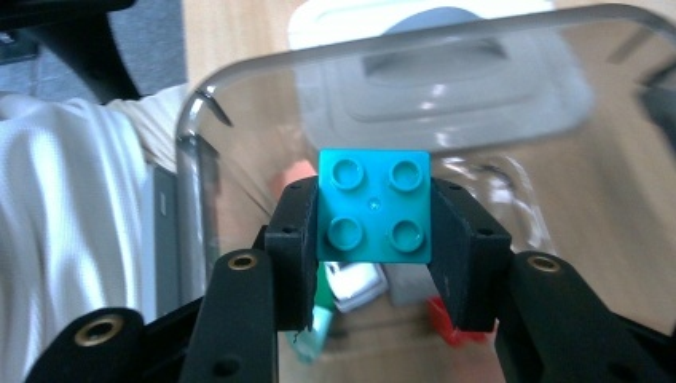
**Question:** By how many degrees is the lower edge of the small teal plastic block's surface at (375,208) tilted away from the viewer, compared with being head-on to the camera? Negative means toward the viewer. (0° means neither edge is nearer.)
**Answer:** -3

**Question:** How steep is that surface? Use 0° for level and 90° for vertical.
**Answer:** 10°

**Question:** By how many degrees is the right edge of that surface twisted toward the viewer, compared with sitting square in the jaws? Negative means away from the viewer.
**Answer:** 1

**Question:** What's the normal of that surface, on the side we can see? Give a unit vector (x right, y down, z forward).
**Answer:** (-0.01, -0.11, -0.99)

